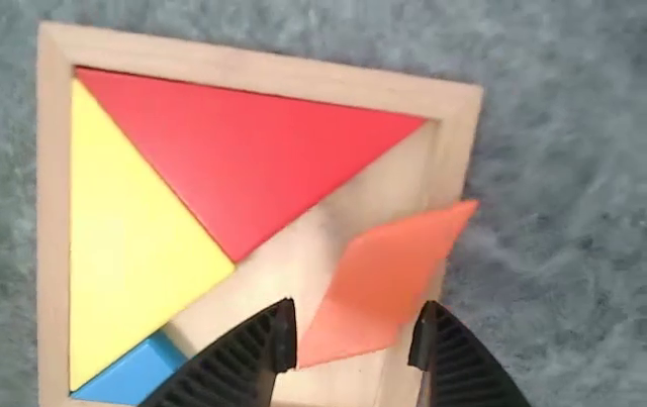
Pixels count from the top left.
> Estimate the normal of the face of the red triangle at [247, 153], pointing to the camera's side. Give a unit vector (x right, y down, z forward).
[-0.02, 0.14, -0.99]
